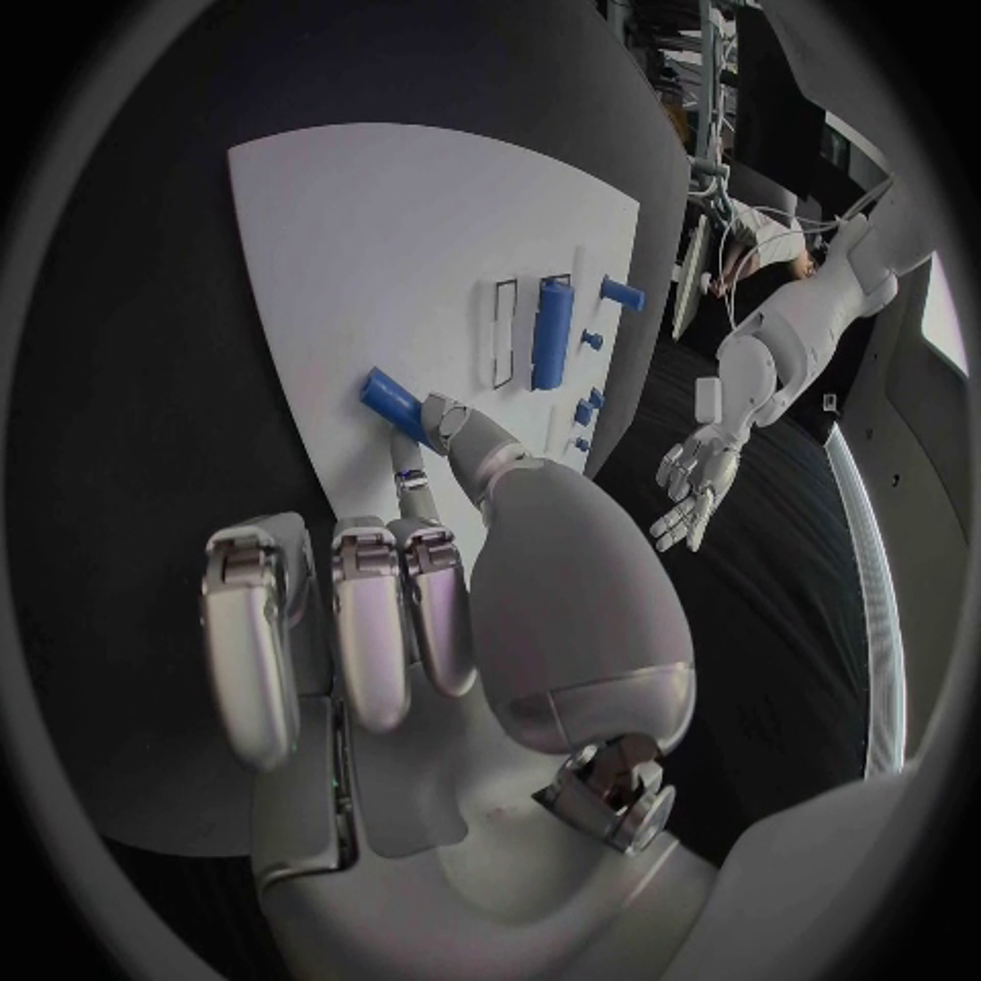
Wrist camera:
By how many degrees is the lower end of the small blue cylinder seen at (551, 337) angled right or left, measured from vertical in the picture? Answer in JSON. {"direction": "left", "degrees": 8}
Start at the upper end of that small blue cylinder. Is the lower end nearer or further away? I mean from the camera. further away
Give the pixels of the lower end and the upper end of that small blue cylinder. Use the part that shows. (544, 391) and (559, 281)
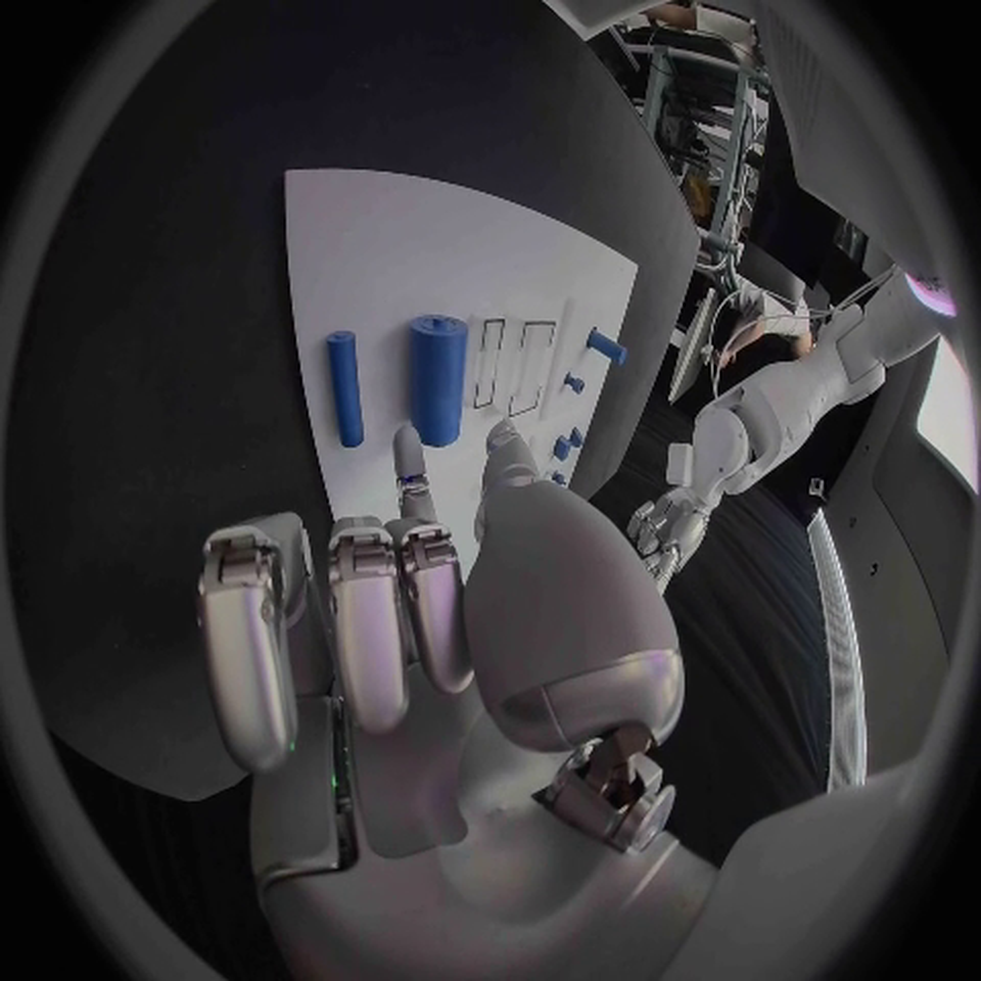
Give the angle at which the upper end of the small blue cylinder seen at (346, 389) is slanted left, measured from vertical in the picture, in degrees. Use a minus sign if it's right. 6
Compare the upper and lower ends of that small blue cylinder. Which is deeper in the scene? the lower end
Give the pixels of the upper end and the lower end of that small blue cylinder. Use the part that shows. (340, 331) and (353, 446)
